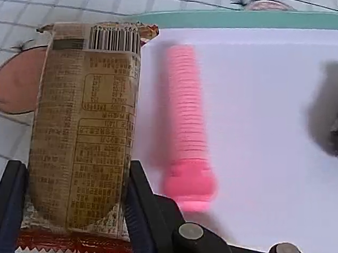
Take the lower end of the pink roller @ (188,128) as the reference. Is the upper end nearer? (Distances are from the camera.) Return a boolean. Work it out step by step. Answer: Ends: upper (179,44); lower (192,212)
Axis, lower to upper (right, down, forward): x=-0.05, y=-0.88, z=0.47
Result: false
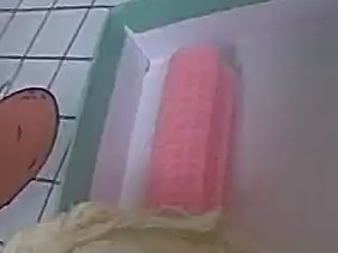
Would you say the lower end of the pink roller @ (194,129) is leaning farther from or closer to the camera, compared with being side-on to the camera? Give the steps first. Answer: Ends: lower (185,213); upper (205,45)
Axis, upper to lower (right, down, forward): x=-0.12, y=0.81, z=-0.57
Result: closer
